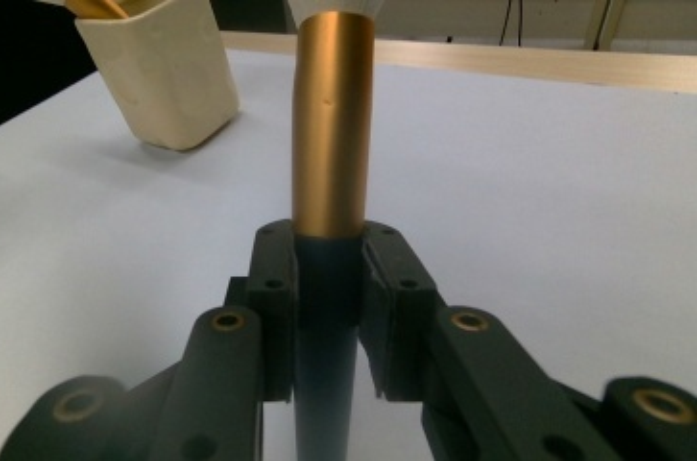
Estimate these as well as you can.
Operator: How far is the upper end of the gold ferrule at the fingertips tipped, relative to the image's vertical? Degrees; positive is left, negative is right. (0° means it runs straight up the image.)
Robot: -2
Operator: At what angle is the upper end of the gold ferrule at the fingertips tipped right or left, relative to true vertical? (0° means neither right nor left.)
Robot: Right by 14 deg
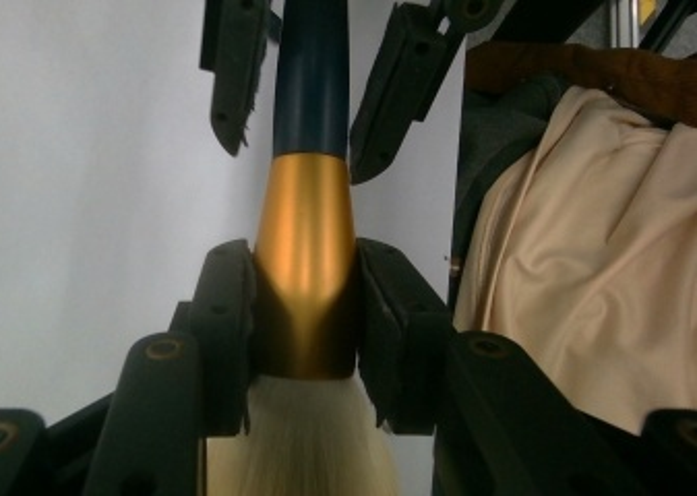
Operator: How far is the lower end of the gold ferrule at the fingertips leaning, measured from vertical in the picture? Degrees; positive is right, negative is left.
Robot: -1
